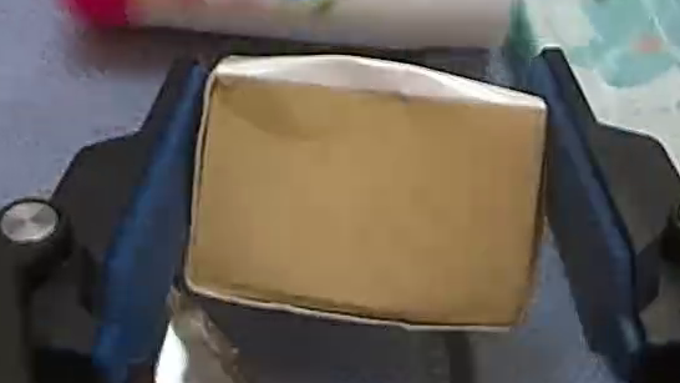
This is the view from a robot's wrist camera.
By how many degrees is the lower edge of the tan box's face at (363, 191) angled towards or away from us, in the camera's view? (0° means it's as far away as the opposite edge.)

Away from us by 10 deg

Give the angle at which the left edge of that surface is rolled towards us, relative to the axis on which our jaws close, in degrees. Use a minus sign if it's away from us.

4

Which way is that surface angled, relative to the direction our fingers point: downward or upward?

Upward

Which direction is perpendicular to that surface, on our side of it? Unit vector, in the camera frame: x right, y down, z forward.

(0.05, 0.18, -0.98)

